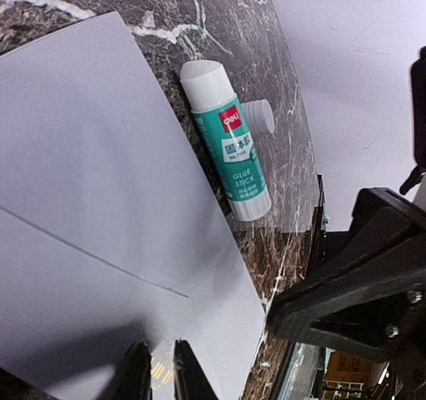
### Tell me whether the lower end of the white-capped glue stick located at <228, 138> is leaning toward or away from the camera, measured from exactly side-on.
away

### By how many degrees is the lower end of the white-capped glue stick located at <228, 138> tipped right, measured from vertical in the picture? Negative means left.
20

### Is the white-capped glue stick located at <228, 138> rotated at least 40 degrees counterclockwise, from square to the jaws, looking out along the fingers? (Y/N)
N

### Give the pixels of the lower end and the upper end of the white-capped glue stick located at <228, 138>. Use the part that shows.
<254, 219> and <196, 58>

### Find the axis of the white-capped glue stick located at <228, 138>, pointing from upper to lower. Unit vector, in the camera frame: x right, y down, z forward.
x=0.32, y=0.80, z=0.52

